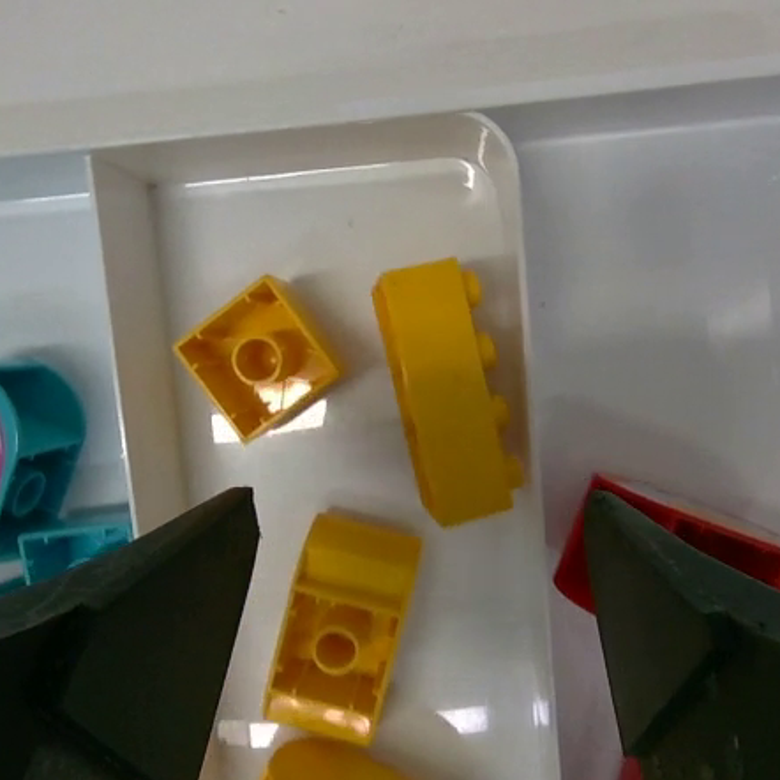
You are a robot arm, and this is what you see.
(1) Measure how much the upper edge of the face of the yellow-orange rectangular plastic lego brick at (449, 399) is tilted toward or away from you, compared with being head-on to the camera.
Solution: Toward by 3°
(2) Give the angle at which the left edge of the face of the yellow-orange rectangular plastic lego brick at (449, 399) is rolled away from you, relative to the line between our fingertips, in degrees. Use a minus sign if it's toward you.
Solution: -4
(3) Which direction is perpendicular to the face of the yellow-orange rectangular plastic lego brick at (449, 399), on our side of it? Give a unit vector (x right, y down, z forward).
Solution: (-0.02, 0.04, -1.00)
